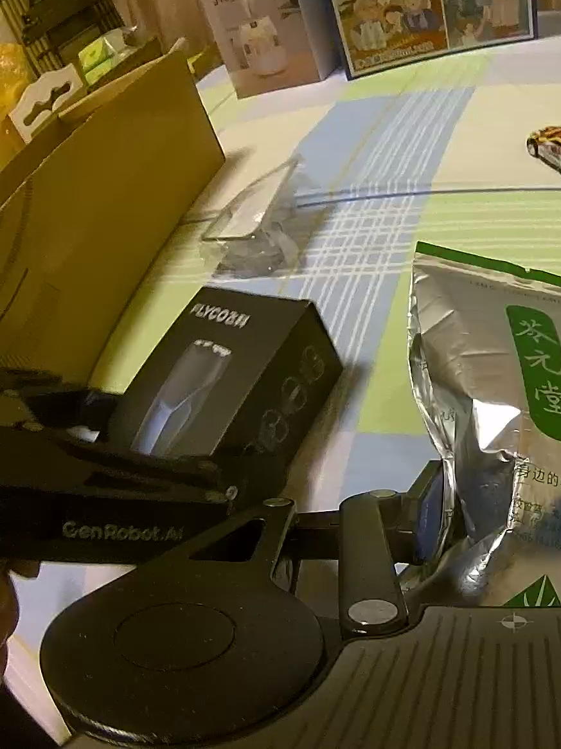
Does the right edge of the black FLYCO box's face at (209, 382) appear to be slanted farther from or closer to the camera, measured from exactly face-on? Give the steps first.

Normal (right, down, forward): [-0.42, -0.58, -0.70]
Result: closer to the camera

